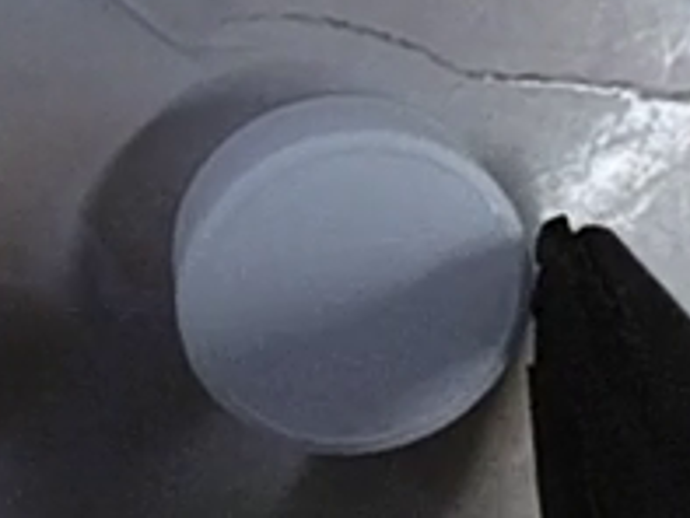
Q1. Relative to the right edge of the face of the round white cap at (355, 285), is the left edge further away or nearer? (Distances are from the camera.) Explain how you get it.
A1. Normal (right, down, forward): (0.17, 0.25, -0.95)
Result: nearer

